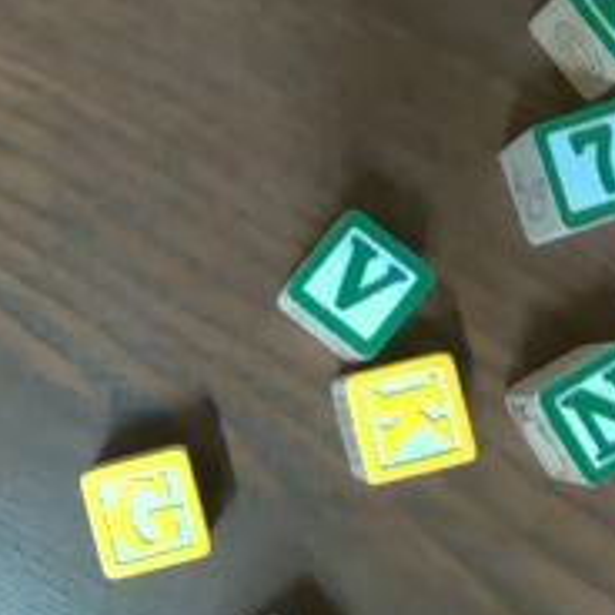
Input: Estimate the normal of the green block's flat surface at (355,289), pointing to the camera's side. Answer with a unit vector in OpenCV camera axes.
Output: x=0.10, y=-0.08, z=-0.99
